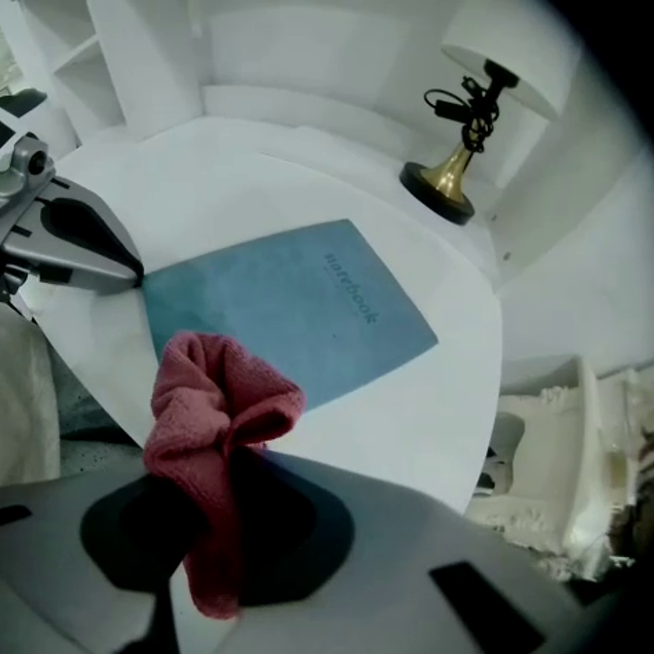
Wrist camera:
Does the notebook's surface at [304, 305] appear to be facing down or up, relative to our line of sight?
up

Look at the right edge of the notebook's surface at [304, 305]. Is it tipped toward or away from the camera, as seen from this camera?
away from the camera

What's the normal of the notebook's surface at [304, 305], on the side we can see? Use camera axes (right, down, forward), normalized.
x=0.36, y=-0.43, z=-0.83

